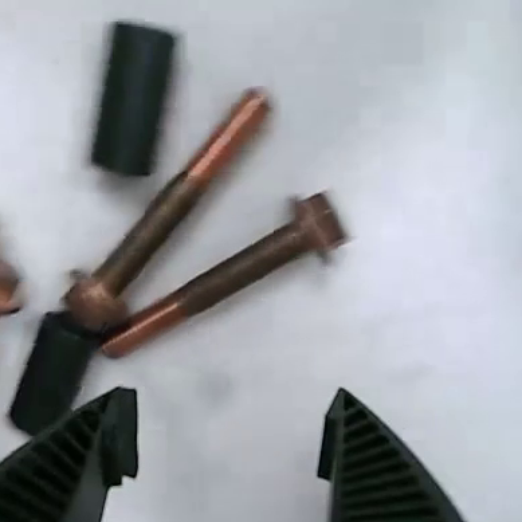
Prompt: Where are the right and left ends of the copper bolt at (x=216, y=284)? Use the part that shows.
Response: (x=336, y=215) and (x=102, y=351)

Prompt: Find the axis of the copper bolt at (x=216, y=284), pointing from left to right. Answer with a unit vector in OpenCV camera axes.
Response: [0.86, -0.50, -0.09]

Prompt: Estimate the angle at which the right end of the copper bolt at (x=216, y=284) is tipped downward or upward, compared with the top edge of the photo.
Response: 30° up

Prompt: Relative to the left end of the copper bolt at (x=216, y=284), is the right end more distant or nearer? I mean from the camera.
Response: Nearer

